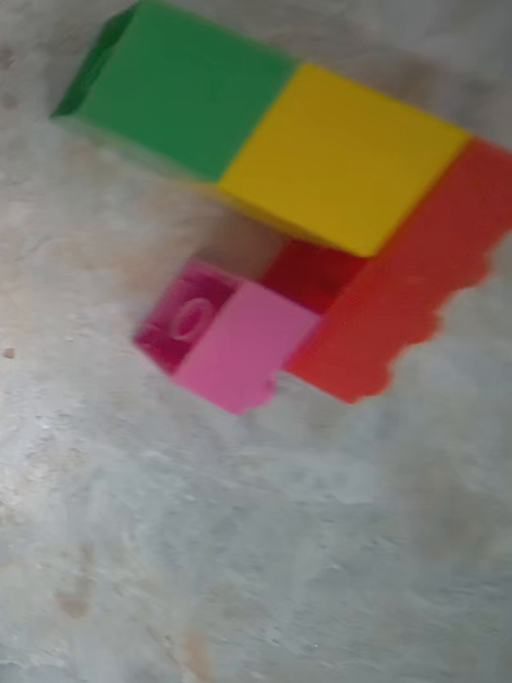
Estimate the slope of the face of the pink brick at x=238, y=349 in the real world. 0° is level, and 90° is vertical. 1 deg
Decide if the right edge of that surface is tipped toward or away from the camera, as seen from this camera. Away from the camera
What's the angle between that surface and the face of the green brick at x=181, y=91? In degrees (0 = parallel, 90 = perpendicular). 2 deg
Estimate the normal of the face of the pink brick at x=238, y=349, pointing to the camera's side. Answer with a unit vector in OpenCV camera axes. [0.43, 0.31, -0.85]
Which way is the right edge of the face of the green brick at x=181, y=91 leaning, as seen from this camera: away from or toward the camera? Away from the camera
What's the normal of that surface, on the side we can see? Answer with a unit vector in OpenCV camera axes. [0.41, 0.34, -0.85]
